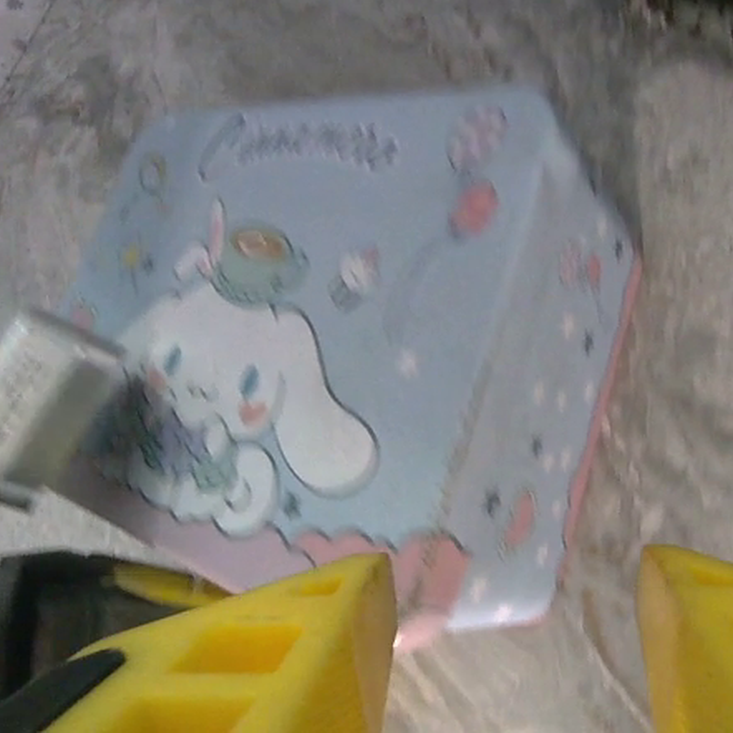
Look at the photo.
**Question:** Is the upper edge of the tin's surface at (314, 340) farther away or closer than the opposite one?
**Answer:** farther away

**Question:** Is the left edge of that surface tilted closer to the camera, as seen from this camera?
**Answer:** nope

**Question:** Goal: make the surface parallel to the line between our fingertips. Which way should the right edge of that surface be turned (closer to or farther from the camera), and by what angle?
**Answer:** turn it farther from the camera by 26°

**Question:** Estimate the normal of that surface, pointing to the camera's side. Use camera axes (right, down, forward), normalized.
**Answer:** [-0.63, -0.27, -0.73]

